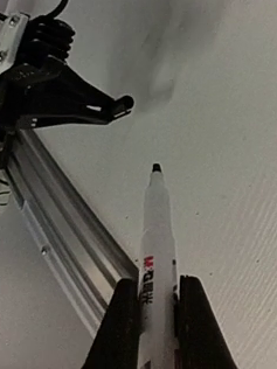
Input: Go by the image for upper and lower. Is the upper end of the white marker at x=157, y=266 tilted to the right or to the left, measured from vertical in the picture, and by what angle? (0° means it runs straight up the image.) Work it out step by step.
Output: Ends: upper x=158, y=164; lower x=157, y=368
Result: 0 degrees
